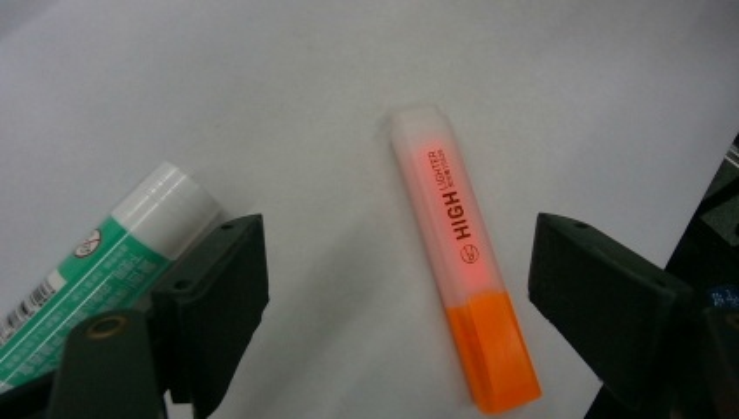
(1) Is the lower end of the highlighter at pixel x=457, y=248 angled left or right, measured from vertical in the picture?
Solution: right
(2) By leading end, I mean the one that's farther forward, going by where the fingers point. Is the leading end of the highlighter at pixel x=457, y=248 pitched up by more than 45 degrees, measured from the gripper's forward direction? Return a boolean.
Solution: true
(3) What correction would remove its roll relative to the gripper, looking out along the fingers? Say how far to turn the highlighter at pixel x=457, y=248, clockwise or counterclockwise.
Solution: turn it 17 degrees clockwise
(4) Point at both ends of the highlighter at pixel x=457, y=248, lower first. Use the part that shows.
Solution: x=507, y=411 and x=413, y=104
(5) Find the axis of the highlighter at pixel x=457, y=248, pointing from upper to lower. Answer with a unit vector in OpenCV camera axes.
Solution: [0.25, 0.95, -0.19]
